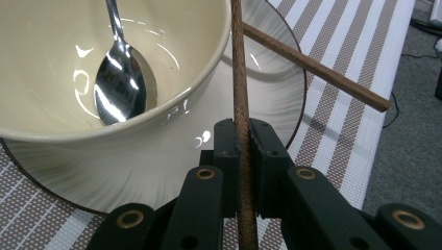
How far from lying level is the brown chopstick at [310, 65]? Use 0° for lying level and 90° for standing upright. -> 2°
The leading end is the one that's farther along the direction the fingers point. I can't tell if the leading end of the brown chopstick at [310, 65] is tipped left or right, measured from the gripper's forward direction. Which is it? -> left
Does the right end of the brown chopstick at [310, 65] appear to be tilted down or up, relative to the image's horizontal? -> down
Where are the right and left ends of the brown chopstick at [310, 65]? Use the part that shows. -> [388, 108] and [241, 26]
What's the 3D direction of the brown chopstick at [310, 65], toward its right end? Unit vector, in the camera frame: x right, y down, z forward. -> [0.82, 0.54, -0.17]
